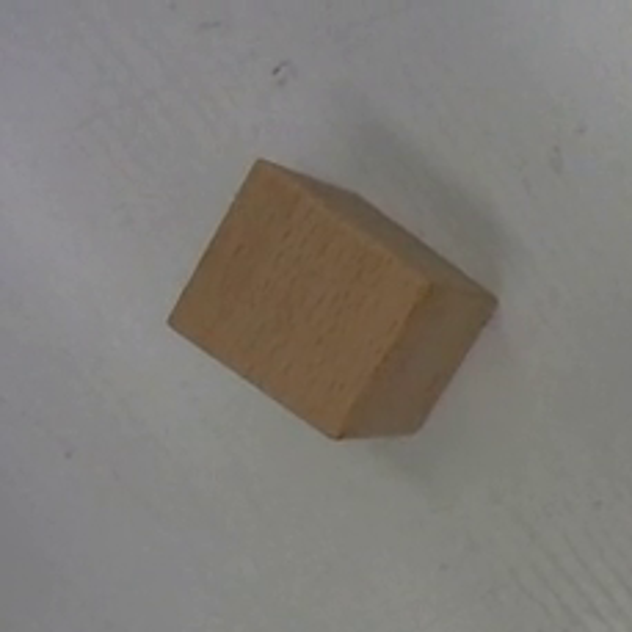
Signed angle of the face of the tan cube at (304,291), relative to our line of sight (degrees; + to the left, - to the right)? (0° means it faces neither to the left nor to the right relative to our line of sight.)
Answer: 29
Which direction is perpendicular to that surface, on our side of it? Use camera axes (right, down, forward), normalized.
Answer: [-0.48, -0.04, -0.87]
